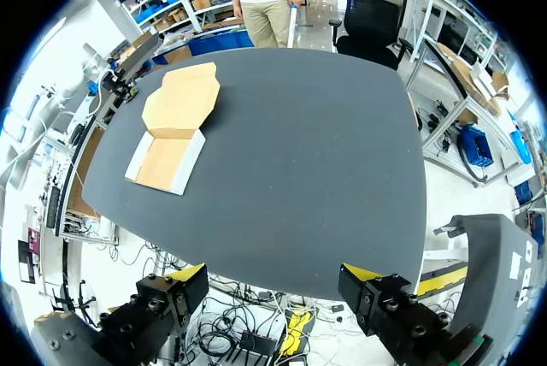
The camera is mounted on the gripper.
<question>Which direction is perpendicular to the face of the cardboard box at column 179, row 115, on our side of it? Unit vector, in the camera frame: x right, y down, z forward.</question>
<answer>x=-0.20, y=-0.02, z=-0.98</answer>
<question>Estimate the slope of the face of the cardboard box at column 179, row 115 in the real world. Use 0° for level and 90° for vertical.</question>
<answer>20°</answer>
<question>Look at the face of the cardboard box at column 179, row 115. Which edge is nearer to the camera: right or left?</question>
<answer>right</answer>
